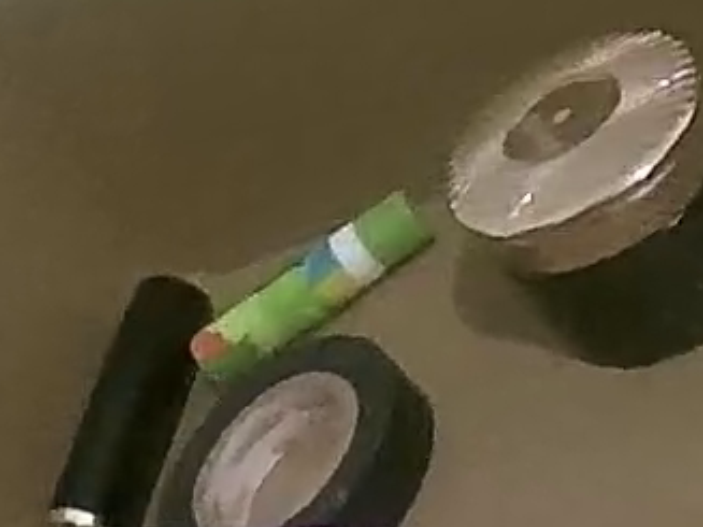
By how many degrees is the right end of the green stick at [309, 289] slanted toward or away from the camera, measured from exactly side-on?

toward by 16 degrees

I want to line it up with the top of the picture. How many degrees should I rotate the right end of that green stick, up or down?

turn it down by 34 degrees

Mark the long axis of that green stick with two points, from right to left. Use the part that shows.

[424, 212] and [196, 367]

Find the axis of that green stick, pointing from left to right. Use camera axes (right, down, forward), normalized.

x=0.80, y=-0.55, z=-0.24

